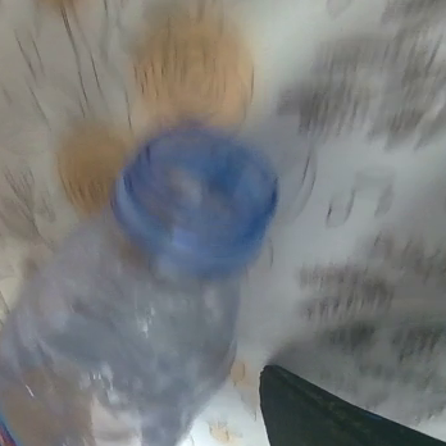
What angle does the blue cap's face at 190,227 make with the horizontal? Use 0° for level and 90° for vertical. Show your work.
Normal (right, down, forward): [0.21, -0.42, -0.88]
Up: [-0.44, 0.53, -0.72]
Result: 71 degrees
